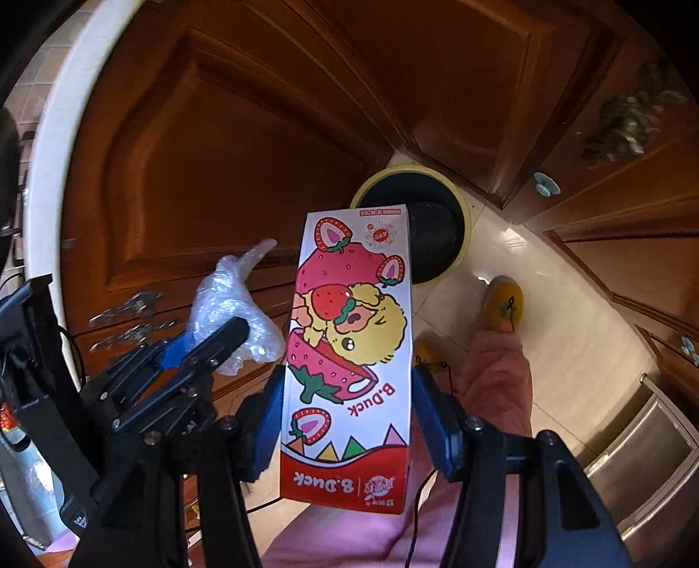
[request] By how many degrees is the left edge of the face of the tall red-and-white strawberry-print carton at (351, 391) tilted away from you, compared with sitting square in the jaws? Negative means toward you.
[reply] 12
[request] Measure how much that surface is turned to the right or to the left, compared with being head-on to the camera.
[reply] to the left by 11 deg
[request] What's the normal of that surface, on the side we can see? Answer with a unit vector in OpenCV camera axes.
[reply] (-0.20, -0.42, -0.89)
